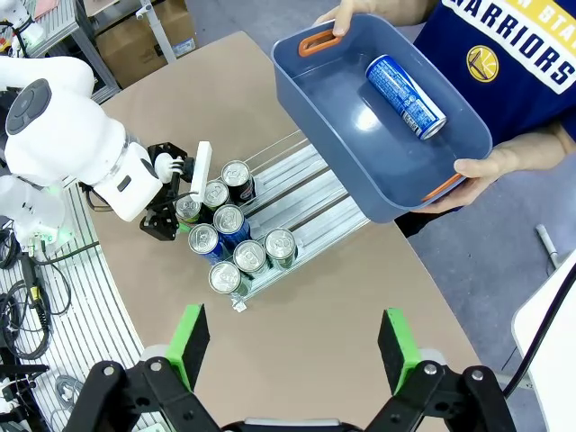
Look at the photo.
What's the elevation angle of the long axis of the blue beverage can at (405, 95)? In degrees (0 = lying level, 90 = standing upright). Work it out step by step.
Ends: upper (373, 60); lower (435, 132)
Axis, lower to upper (right, down, forward): x=-0.52, y=-0.83, z=0.22
Up: x=-0.02, y=-0.30, z=-0.95
Result: 2°

